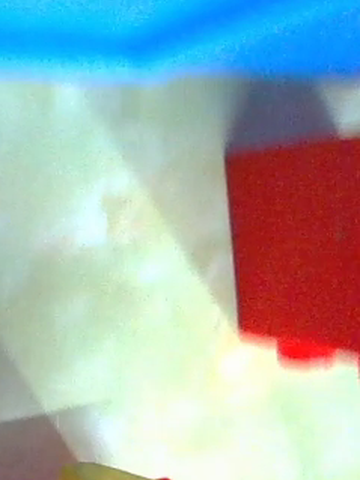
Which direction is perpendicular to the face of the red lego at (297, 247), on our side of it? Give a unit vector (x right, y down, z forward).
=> [-0.74, 0.13, -0.66]
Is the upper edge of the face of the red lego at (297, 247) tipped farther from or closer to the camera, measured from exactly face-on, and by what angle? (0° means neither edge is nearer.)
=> 10° closer
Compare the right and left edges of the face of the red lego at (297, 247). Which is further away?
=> left
